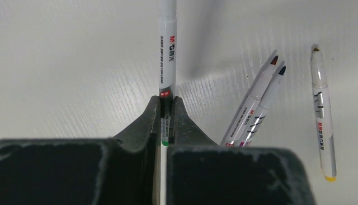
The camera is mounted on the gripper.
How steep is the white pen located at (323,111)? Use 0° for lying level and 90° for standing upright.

3°

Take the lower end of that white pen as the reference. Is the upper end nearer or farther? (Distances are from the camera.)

nearer

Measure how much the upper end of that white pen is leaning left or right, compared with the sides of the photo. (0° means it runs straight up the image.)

left by 6°

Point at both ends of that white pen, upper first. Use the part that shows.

(315,47) and (330,181)

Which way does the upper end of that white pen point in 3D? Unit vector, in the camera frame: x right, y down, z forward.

(-0.30, -0.86, -0.42)

